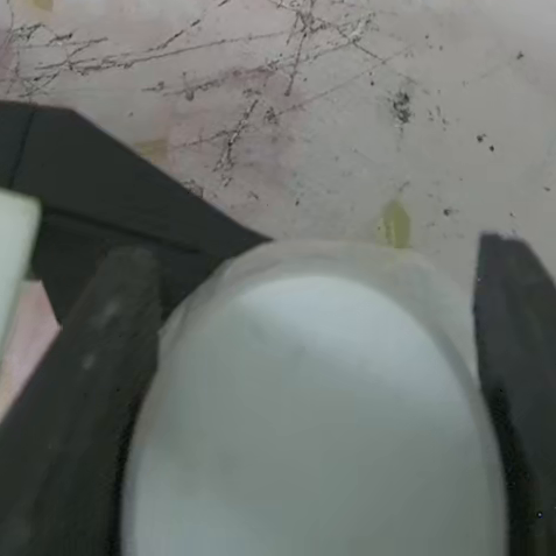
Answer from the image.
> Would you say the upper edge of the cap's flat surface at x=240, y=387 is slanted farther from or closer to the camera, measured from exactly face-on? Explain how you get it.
Normal (right, down, forward): [-0.07, 0.08, -0.99]
Result: Closer
